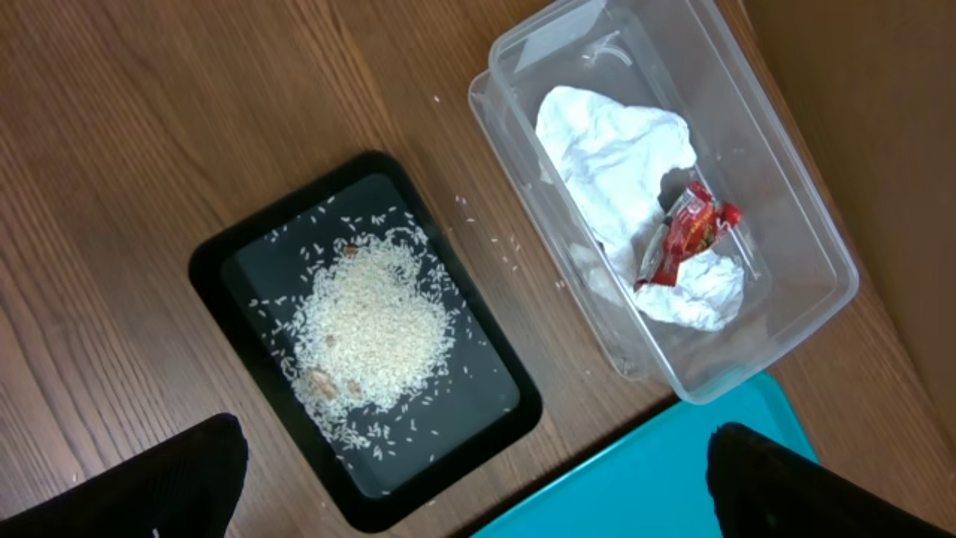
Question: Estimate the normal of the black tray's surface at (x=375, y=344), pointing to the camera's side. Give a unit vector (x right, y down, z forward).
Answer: [0.16, -0.02, -0.99]

